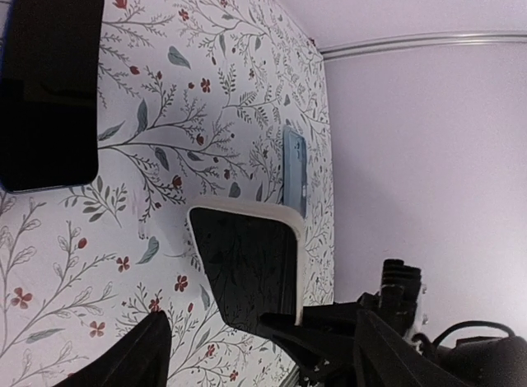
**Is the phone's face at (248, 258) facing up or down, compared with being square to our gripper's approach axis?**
down

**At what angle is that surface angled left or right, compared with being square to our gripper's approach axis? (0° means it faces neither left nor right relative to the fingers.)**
left by 21 degrees

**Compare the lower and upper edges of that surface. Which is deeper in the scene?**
lower

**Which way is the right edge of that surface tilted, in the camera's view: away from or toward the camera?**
toward

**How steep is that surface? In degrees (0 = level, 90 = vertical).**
87 degrees

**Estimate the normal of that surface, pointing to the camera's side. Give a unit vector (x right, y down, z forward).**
(-0.36, 0.54, -0.76)

